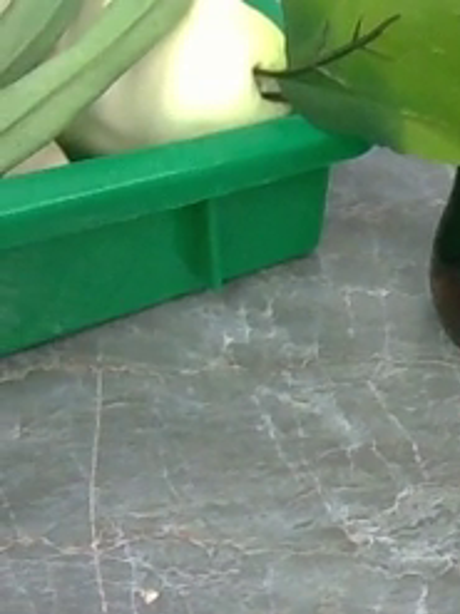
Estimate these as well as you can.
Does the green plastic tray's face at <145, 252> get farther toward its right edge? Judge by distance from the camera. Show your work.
Normal (right, down, forward): (0.55, 0.70, -0.45)
Result: yes

